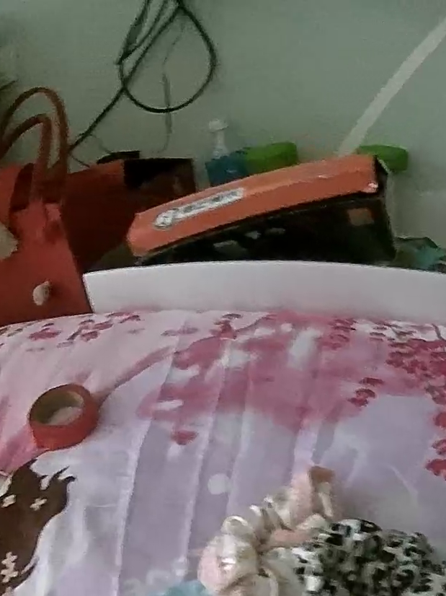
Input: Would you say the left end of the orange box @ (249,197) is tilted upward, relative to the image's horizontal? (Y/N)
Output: N
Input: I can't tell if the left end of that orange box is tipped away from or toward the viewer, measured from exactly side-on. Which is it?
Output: away
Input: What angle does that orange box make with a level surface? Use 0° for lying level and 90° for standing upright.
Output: 15°
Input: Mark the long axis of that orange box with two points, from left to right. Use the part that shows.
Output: (128,242) and (376,168)
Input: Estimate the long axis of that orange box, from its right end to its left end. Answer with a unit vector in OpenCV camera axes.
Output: (-0.88, 0.22, 0.42)
